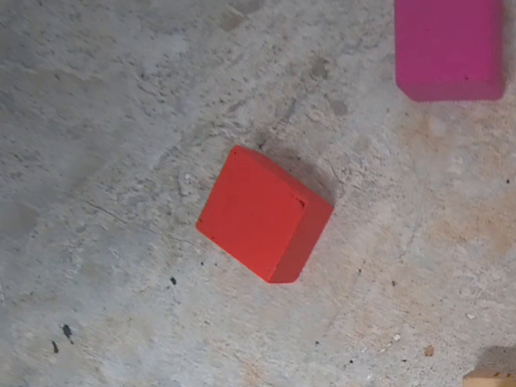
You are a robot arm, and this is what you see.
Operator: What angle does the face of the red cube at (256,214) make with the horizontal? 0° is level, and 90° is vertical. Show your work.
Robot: Normal (right, down, forward): (-0.59, -0.11, -0.80)
Up: (-0.59, -0.11, -0.80)
Result: 1 degree
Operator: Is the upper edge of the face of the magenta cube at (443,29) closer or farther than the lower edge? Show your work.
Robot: Normal (right, down, forward): (-0.59, -0.10, -0.80)
Result: farther
